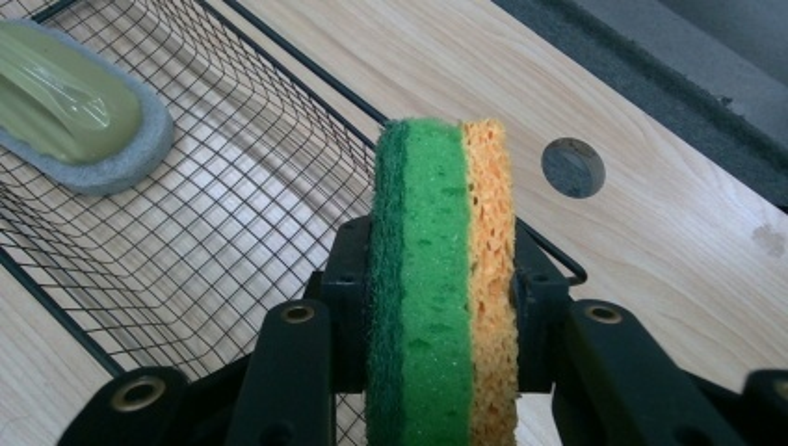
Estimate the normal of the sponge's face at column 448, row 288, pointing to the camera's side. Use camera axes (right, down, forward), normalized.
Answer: x=0.10, y=-0.27, z=-0.96
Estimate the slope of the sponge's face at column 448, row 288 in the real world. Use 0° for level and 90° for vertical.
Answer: 3 deg.
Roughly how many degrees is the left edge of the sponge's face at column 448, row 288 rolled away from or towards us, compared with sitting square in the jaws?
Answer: 5 deg towards.
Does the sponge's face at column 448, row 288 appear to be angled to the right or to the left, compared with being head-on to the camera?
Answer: Right.
